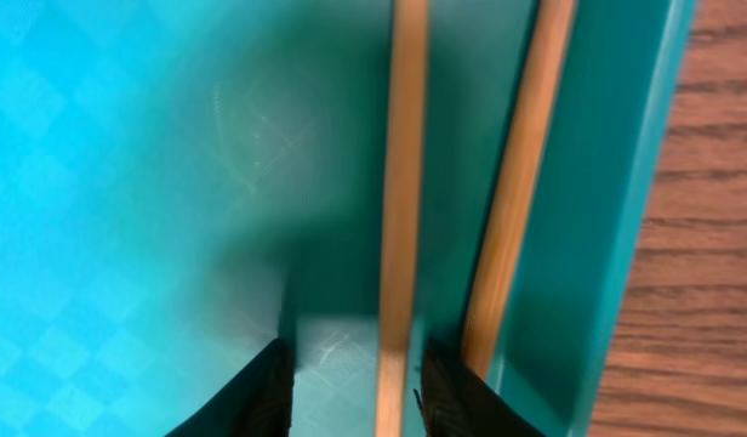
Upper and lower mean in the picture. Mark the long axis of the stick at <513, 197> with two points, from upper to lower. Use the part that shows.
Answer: <558, 0> and <471, 373>
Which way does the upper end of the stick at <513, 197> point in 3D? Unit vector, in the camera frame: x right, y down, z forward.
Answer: (0.12, -0.95, -0.29)
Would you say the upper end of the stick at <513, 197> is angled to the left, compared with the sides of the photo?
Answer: no
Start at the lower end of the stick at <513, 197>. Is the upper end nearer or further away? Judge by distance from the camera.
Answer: nearer
